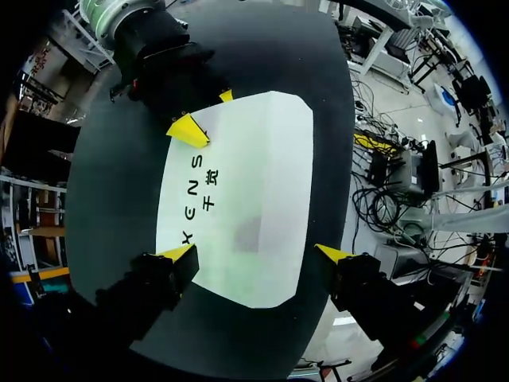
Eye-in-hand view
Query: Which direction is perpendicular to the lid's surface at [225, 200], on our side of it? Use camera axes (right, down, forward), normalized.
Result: x=-0.48, y=-0.11, z=-0.87
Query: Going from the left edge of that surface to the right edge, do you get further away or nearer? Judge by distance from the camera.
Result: nearer
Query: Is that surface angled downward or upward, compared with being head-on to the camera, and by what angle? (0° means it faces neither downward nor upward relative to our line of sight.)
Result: 5 deg upward
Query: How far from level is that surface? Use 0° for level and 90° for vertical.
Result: 25 deg
